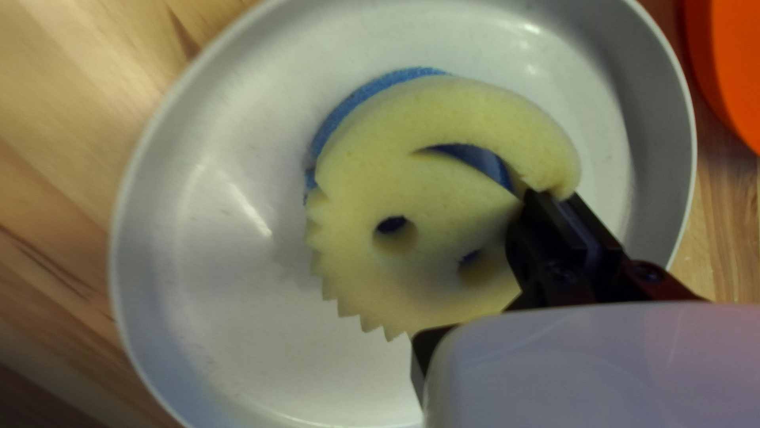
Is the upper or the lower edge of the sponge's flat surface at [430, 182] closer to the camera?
upper
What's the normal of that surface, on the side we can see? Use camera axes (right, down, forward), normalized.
x=0.07, y=0.47, z=-0.88
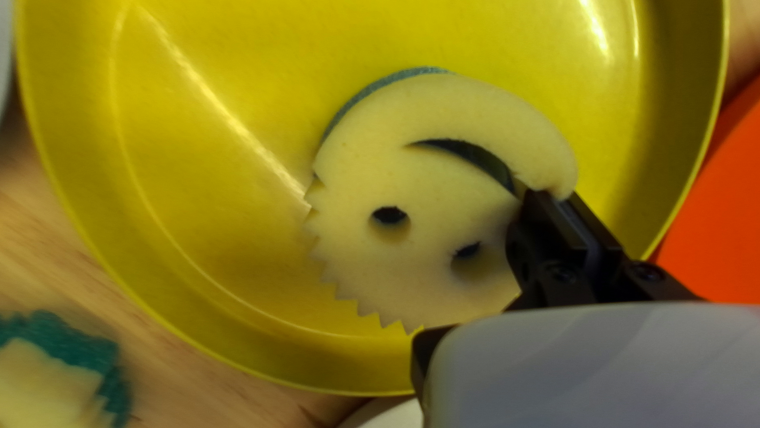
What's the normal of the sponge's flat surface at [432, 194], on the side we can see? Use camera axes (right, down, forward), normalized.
x=-0.05, y=0.49, z=-0.87
